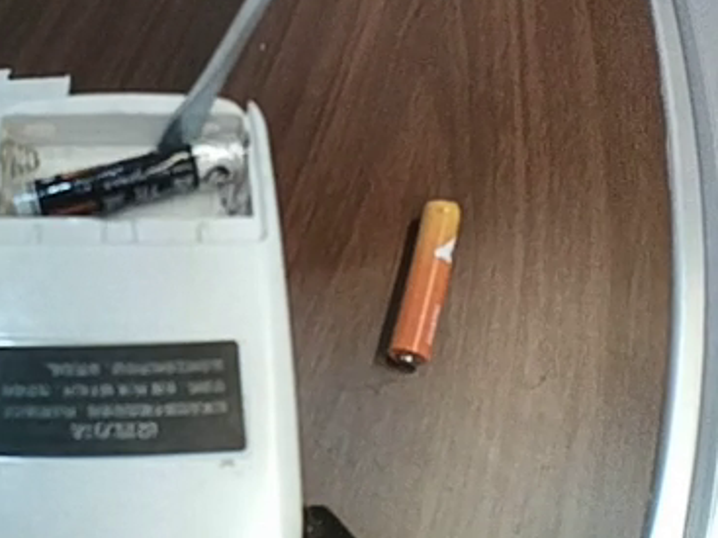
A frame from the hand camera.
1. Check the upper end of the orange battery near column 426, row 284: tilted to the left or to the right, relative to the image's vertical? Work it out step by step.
Ends: upper column 444, row 200; lower column 404, row 368
Result: right
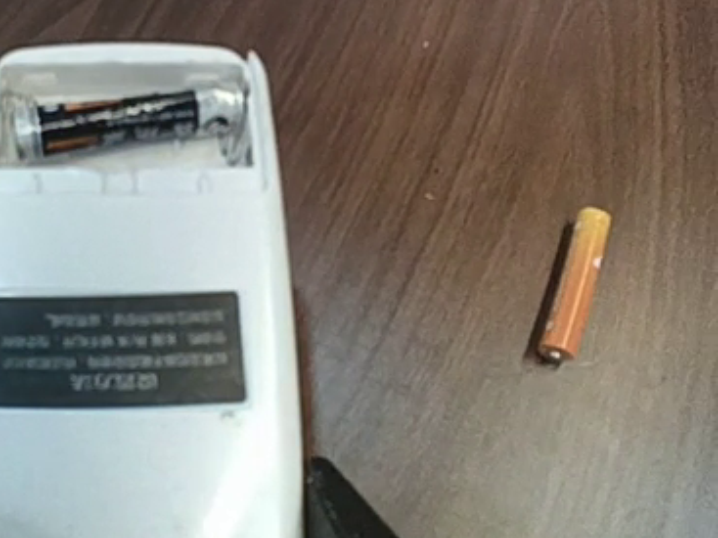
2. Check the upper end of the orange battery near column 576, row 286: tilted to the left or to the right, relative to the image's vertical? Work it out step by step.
Ends: upper column 594, row 208; lower column 554, row 362
Result: right
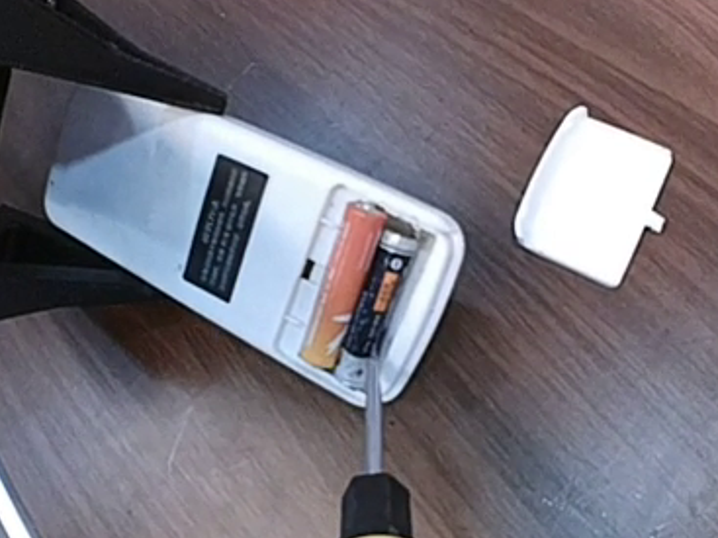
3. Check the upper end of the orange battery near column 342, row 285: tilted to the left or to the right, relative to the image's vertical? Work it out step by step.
Ends: upper column 369, row 203; lower column 315, row 366
Result: right
